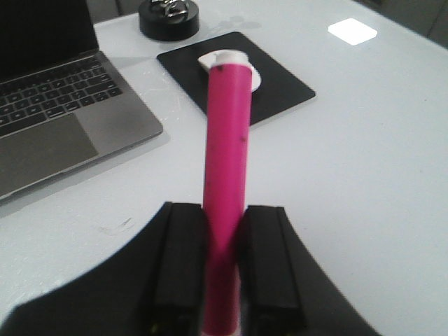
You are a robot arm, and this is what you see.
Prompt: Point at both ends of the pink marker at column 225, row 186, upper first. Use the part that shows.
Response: column 230, row 50 and column 219, row 335

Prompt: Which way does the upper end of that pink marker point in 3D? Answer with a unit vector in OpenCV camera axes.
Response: [0.04, -1.00, -0.05]

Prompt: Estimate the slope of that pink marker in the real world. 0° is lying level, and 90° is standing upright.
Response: 42°

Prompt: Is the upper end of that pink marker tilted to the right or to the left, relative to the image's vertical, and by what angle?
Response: right by 2°

